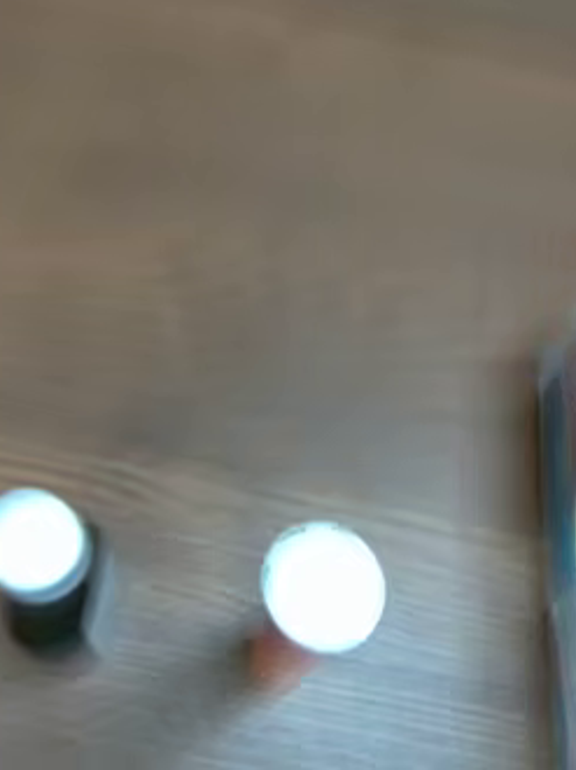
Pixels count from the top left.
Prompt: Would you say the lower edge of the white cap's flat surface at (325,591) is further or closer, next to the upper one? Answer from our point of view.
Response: closer

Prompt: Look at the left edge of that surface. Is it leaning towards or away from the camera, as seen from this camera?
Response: towards the camera

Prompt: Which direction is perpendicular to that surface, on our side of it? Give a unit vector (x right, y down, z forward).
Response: [0.10, -0.42, -0.90]

